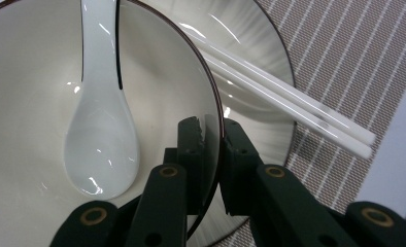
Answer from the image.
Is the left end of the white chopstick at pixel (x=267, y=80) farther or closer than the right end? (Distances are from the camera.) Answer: Farther.
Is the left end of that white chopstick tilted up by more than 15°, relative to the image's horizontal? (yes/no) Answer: Yes.
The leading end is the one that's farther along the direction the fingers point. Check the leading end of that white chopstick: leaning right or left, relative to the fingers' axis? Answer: Left.
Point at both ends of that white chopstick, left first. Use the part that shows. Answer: (x=179, y=29) and (x=372, y=142)
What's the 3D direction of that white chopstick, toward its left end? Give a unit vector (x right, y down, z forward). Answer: (-0.77, -0.57, 0.29)
